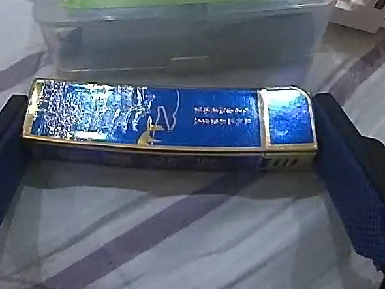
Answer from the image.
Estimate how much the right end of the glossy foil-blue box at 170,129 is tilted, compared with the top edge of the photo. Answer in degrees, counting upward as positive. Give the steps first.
Ends: right 316,129; left 24,117
Result: -2
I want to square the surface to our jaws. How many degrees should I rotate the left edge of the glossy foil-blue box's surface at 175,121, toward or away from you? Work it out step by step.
Normal (right, down, forward): x=0.03, y=-0.35, z=-0.93
Line between the fingertips: x=1.00, y=-0.01, z=0.08
Result: Turn it toward me by 2°
